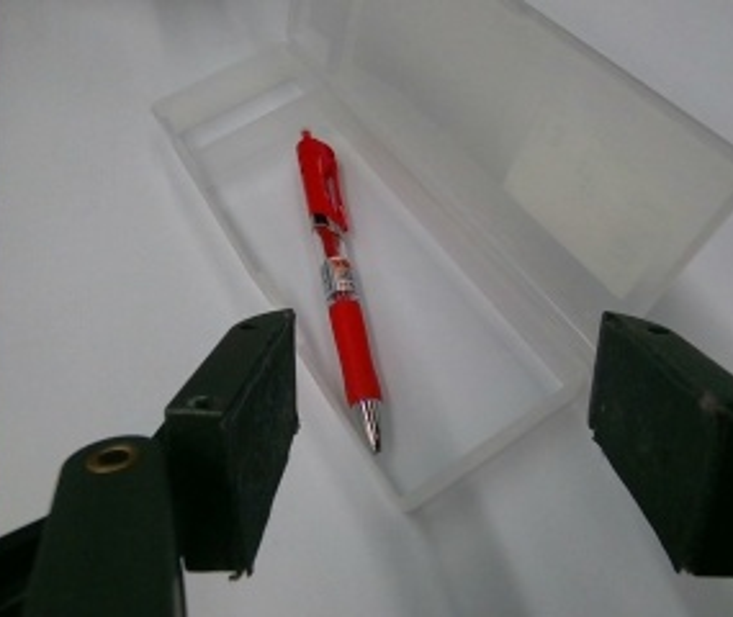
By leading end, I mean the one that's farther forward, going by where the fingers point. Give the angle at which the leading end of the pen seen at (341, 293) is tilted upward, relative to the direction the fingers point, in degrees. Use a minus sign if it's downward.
41

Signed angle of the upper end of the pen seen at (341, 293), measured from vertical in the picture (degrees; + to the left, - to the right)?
12

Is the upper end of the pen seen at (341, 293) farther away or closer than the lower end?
Farther away.

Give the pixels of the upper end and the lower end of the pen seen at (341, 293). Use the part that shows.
(308, 131) and (374, 452)

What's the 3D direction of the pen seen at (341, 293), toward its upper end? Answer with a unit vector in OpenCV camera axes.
(-0.19, -0.83, 0.52)

